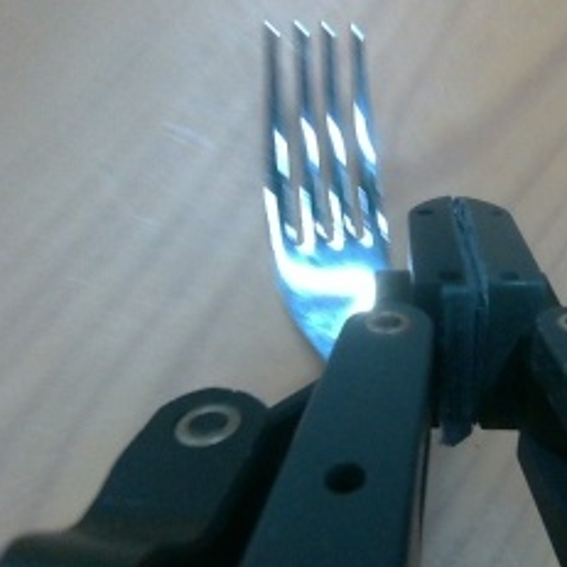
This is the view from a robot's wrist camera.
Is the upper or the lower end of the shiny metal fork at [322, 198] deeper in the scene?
the upper end

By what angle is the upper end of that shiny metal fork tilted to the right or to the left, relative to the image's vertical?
5 degrees to the left

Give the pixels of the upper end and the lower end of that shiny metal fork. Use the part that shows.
[308, 23] and [335, 356]

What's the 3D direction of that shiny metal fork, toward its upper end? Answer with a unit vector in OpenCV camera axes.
(-0.07, -0.99, 0.15)

